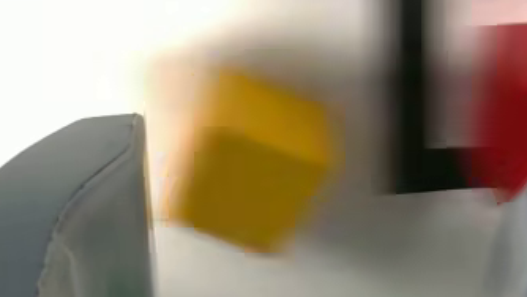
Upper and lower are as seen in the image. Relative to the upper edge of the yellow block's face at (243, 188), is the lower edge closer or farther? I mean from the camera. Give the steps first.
Normal (right, down, forward): (-0.02, 0.50, -0.87)
Result: farther
